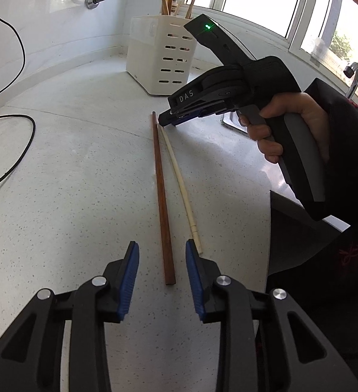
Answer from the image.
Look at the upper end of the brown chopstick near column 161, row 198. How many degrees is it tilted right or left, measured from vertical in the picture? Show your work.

Ends: upper column 153, row 111; lower column 170, row 284
Result: left by 6 deg

